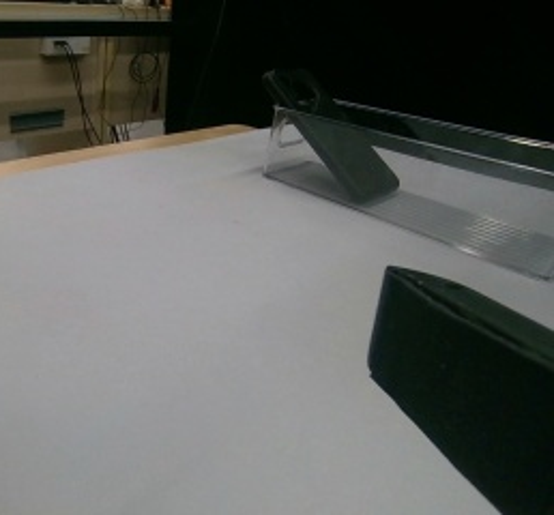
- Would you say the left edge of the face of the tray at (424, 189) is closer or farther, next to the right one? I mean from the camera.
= farther
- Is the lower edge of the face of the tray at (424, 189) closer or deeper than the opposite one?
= deeper
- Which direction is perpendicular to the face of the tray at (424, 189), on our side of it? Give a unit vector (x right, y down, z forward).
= [-0.57, 0.28, -0.77]
